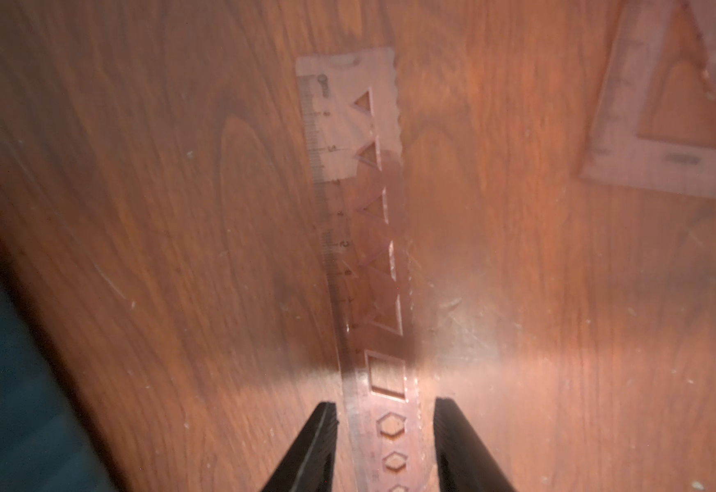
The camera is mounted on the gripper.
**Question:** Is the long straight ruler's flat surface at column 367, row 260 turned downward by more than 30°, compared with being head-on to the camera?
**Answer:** no

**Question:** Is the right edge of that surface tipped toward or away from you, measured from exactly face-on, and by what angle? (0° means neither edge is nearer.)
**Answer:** 4° toward

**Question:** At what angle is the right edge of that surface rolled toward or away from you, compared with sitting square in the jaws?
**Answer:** 1° away

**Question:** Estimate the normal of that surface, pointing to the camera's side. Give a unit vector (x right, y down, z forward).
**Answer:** x=-0.10, y=0.22, z=-0.97

